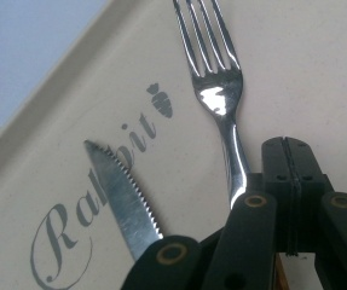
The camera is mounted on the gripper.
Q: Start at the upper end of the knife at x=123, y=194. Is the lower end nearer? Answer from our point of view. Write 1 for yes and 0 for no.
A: 1
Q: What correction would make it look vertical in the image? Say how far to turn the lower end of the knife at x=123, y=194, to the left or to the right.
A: Turn it 28 deg to the left.
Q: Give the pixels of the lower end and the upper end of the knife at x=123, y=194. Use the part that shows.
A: x=153, y=249 and x=92, y=138
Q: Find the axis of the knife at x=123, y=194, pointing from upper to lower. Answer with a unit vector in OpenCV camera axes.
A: x=0.47, y=0.80, z=-0.37
